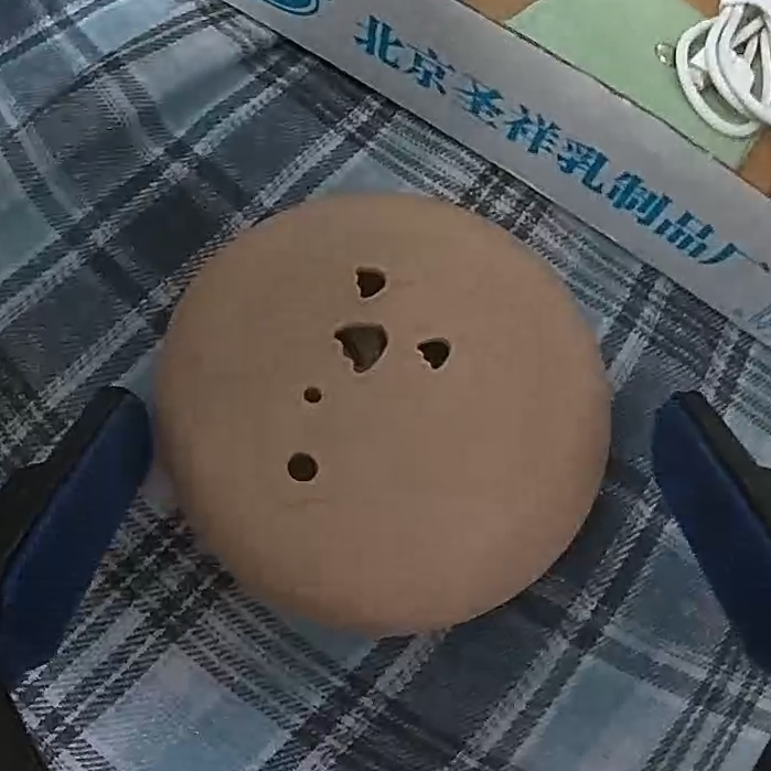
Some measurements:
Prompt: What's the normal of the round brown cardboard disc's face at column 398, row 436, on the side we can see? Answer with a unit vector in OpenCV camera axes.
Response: [0.04, -0.27, -0.96]

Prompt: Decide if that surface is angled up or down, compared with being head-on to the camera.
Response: up

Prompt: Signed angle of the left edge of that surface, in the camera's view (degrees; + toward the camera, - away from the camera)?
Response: 3

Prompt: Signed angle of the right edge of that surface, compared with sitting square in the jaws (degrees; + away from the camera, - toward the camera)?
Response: 3

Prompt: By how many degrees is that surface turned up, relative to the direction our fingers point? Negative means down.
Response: 45

